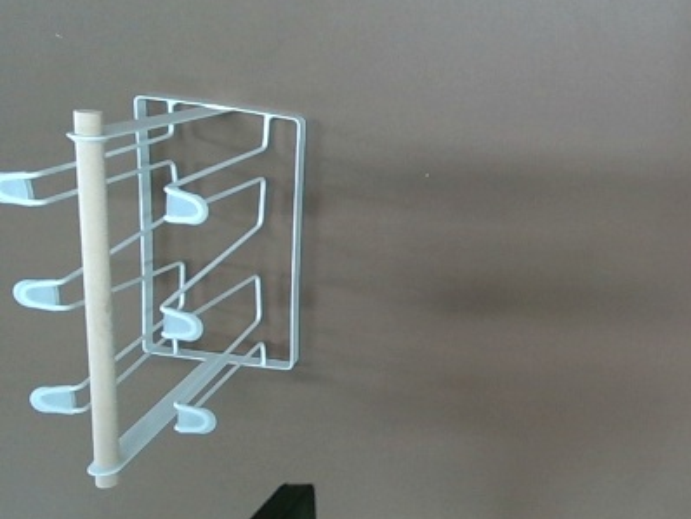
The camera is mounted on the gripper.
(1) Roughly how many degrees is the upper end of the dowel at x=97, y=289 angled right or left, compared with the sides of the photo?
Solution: left by 3 degrees
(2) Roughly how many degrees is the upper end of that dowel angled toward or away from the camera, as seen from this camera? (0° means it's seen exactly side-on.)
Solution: toward by 23 degrees
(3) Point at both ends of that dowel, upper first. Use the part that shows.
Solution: x=88, y=111 and x=107, y=470
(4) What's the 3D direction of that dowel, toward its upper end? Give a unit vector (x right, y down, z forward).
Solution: x=0.05, y=-0.94, z=-0.34
